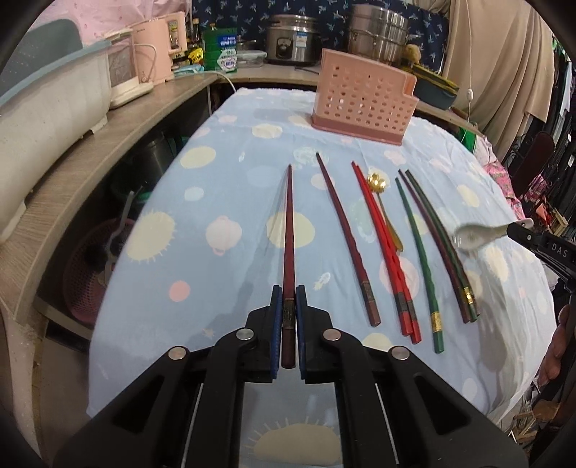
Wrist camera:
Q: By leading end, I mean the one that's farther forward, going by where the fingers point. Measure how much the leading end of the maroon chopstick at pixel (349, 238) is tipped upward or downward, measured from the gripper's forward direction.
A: 37 deg upward
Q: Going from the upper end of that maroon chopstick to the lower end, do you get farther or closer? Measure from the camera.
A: closer
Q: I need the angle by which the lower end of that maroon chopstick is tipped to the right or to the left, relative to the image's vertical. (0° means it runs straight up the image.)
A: 19 deg to the right
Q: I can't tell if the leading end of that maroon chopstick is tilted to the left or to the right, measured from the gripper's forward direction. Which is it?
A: to the left
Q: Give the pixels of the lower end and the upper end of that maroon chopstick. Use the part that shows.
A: (376, 326) and (316, 152)
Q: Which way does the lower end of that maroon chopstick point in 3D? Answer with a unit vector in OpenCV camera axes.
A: x=0.13, y=0.79, z=-0.60
